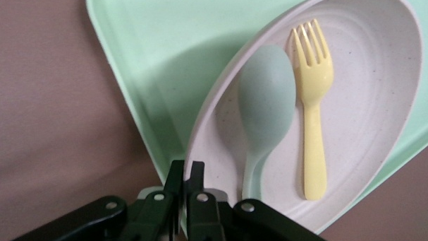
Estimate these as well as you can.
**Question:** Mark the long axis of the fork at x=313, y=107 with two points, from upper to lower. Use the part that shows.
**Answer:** x=311, y=19 and x=314, y=200

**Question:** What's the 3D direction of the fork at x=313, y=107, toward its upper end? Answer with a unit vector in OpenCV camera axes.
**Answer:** [-0.16, -0.84, -0.51]

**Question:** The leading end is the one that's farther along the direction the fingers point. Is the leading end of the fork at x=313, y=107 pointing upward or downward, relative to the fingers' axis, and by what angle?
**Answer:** 72 deg downward.

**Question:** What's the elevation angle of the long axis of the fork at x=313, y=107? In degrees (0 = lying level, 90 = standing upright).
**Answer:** 13 deg.

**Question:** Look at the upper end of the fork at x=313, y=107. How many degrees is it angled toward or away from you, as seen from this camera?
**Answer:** 33 deg toward me.

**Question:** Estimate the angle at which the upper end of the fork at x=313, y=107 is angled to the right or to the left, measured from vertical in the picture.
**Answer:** 1 deg to the left.

